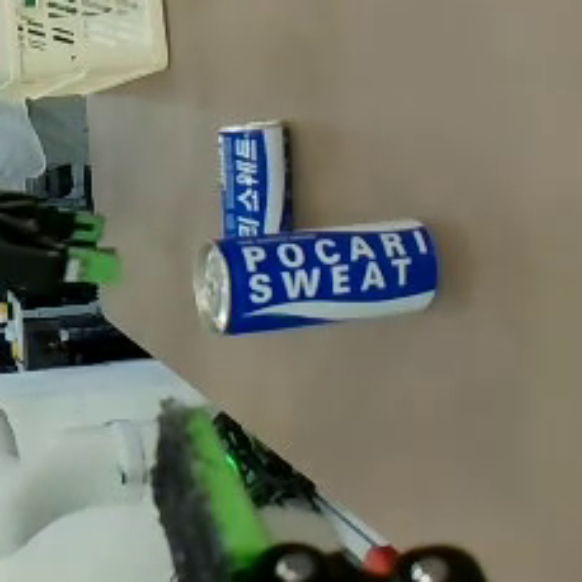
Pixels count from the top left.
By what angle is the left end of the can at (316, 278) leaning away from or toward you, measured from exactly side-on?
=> 21° toward
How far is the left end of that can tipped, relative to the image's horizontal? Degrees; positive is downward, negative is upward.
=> 7
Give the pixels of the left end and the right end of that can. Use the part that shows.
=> (196, 292) and (437, 262)
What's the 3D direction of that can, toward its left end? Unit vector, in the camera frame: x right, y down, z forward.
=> x=-0.94, y=0.10, z=-0.32
